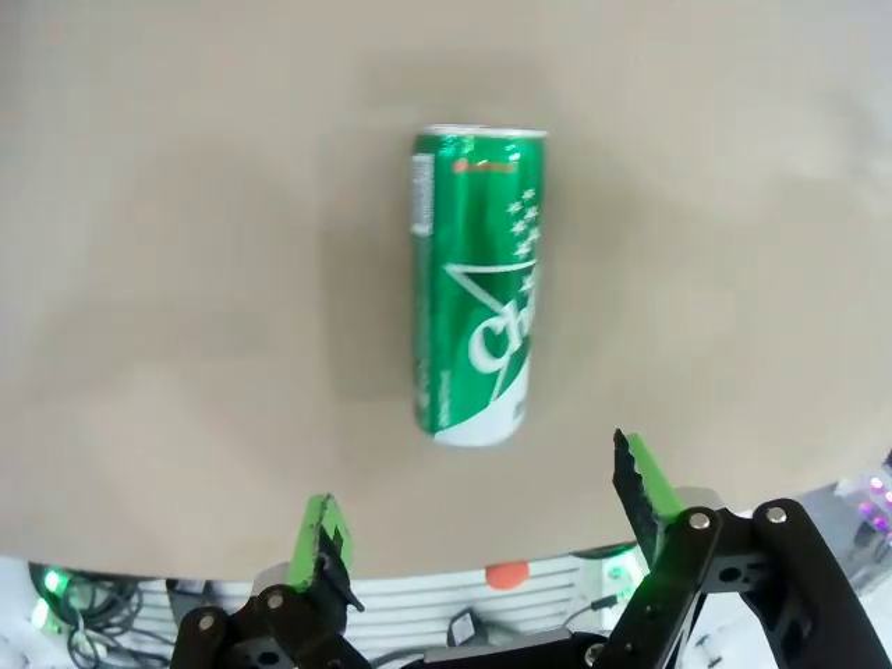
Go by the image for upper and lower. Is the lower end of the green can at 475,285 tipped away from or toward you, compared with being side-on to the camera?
Away
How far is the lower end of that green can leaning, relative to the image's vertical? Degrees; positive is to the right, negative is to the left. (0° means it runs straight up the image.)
-1
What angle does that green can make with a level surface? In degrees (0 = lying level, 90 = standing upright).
2°
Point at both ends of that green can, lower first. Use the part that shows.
470,445 and 477,126
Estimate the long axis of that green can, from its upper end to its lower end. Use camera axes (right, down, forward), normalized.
[0.00, 0.91, 0.41]
